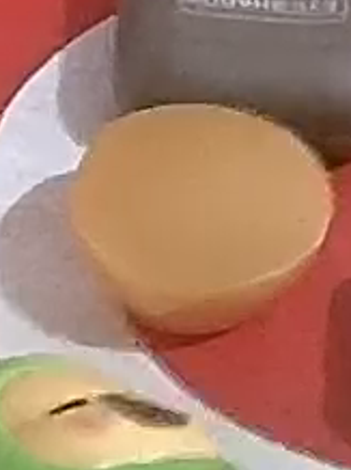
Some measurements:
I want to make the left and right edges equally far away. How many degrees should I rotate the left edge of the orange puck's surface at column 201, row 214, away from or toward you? Turn it 7° away from me
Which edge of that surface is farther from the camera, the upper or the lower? Upper
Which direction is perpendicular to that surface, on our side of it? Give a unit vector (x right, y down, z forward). [0.08, -0.61, -0.79]
